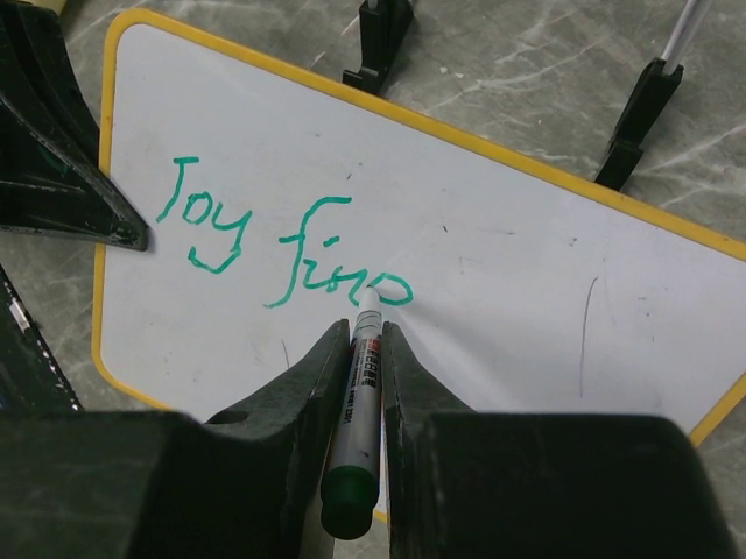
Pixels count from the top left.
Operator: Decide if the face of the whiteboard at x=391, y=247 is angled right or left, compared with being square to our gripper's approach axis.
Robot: left
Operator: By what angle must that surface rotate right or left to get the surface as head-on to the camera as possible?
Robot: turn it right by 14°
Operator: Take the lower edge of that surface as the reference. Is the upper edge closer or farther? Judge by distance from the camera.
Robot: closer
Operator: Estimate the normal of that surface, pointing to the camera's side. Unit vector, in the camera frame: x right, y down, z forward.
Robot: x=-0.26, y=0.35, z=-0.90
